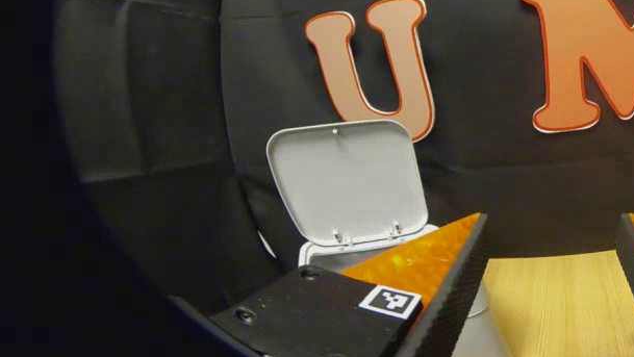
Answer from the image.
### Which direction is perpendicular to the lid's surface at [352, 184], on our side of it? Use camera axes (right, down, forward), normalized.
(0.00, 0.42, -0.91)

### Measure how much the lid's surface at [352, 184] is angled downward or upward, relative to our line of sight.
down by 26 deg

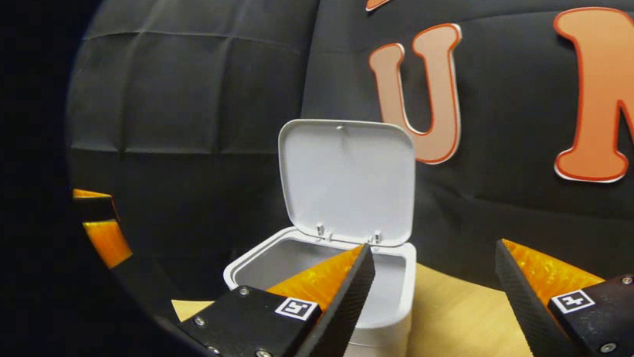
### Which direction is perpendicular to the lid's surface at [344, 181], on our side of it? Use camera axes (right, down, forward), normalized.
(-0.41, 0.31, -0.86)

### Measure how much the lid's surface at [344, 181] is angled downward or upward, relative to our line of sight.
down by 20 deg

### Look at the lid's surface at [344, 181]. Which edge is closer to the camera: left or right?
right

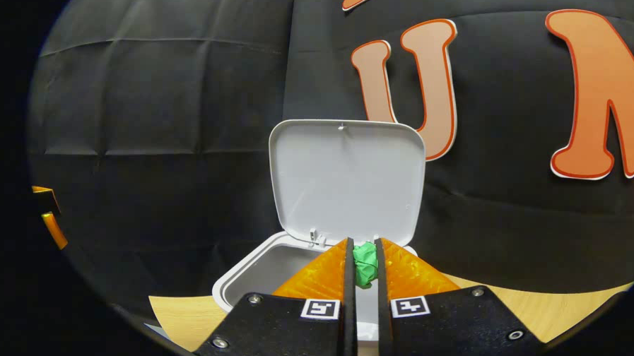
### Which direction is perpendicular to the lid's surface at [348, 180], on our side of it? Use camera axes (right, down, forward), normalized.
(-0.32, 0.36, -0.88)

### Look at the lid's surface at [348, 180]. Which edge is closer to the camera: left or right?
right

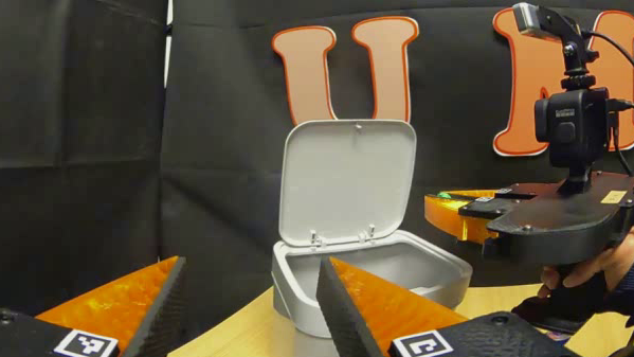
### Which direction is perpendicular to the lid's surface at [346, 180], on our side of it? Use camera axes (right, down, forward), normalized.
(0.32, 0.35, -0.88)

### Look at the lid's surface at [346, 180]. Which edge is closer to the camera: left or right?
left

